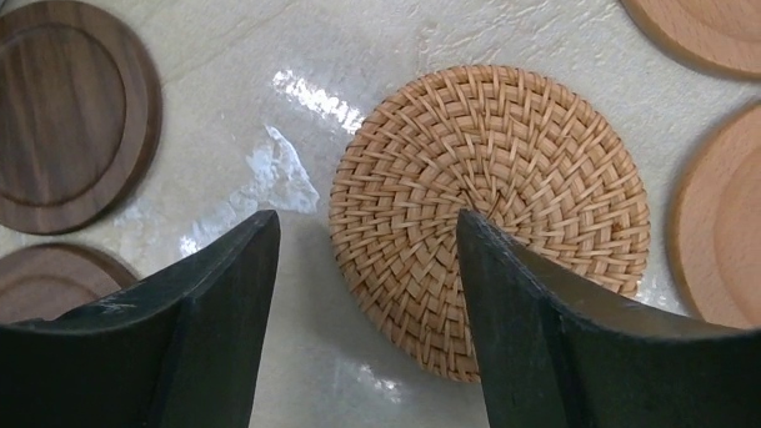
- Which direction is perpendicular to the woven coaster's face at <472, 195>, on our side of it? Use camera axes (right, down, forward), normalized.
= [-0.16, 0.05, -0.99]
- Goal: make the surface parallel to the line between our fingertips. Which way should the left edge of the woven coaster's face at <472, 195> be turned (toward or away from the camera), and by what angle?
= Turn it toward the camera by 10 degrees.
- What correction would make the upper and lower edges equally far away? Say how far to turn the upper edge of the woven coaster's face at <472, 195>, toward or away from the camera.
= Turn it away from the camera by 1 degree.
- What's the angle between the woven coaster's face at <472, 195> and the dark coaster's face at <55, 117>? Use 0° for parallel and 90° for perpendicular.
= 1 degree.
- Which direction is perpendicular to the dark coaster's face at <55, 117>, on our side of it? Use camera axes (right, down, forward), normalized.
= [-0.16, 0.05, -0.99]
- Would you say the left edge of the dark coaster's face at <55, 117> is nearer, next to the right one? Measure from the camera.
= No.
